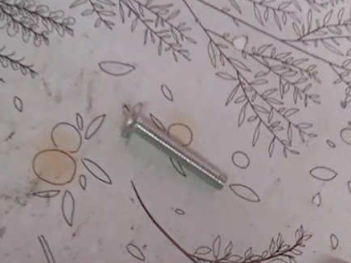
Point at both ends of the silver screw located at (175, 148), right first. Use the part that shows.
(224, 185) and (122, 110)
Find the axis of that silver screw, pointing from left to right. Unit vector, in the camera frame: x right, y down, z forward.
[0.83, 0.56, -0.08]
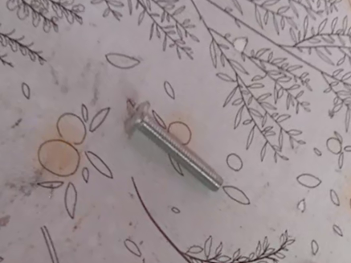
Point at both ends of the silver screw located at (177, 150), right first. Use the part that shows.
(221, 186) and (131, 112)
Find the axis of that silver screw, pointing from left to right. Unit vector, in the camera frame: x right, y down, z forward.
[0.78, 0.60, 0.16]
